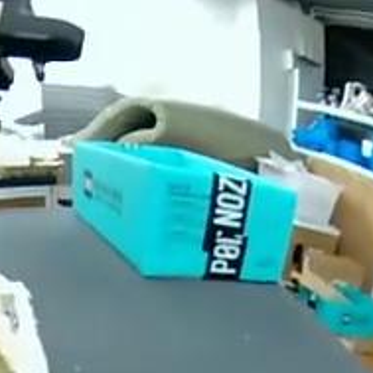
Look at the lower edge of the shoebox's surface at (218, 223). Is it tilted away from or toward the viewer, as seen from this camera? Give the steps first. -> Normal (right, down, forward): x=0.47, y=0.20, z=-0.86
Result: Away from the viewer.
